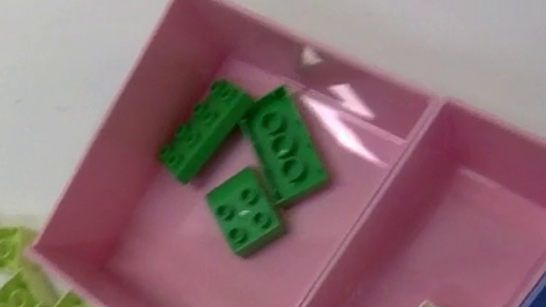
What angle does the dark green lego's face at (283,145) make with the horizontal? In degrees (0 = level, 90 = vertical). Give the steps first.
Normal (right, down, forward): [-0.33, -0.30, -0.90]
Up: [-0.27, -0.35, -0.90]
Result: 4 degrees.
